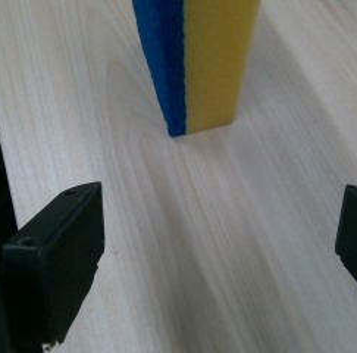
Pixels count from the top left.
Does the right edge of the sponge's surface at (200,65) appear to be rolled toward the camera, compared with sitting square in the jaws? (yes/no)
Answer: no
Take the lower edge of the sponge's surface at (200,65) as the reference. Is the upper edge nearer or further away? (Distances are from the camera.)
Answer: nearer
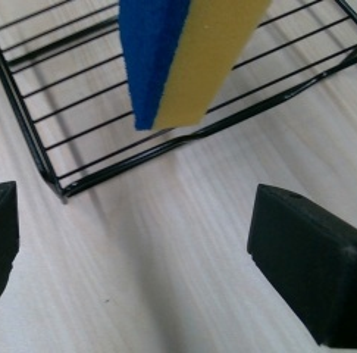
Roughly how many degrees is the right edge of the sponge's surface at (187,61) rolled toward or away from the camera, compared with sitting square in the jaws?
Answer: 6 degrees away
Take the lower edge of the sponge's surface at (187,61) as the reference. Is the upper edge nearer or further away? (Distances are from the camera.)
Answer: nearer
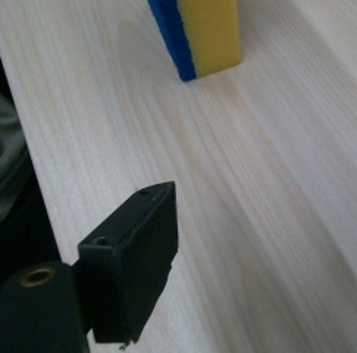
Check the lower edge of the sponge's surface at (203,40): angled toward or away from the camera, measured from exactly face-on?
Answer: away
